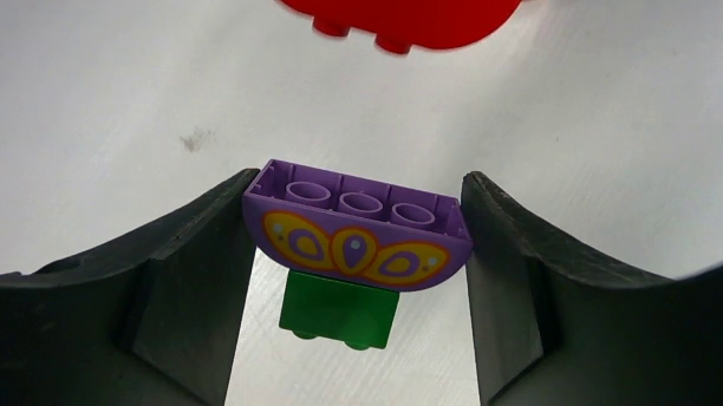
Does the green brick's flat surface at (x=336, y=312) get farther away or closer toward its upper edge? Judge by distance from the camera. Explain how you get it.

Normal (right, down, forward): (-0.06, 0.42, -0.91)
Result: closer

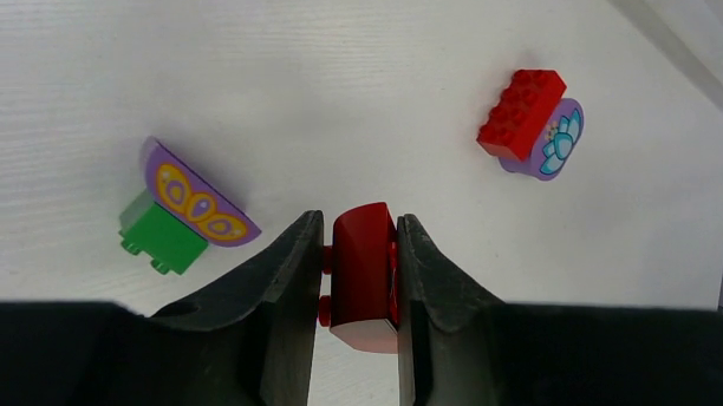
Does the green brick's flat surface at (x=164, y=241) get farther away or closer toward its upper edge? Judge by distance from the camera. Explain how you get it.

Normal (right, down, forward): (0.46, 0.27, -0.85)
Result: closer

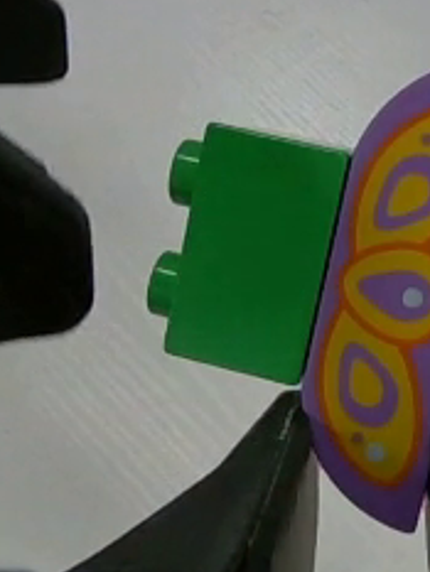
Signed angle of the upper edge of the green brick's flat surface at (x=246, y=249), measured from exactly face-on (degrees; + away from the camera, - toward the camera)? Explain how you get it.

Normal (right, down, forward): (-0.31, 0.12, -0.94)
Result: -5

